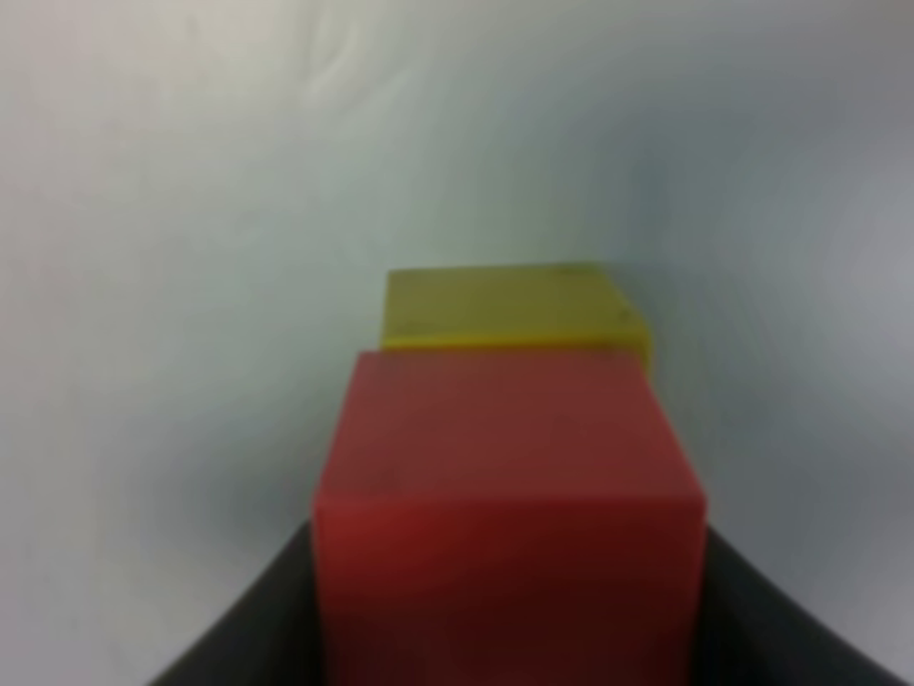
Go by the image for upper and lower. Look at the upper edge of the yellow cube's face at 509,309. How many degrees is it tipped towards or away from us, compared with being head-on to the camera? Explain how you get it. Normal (right, down, forward): (-0.01, -0.92, -0.38)
Result: 70 deg away from us
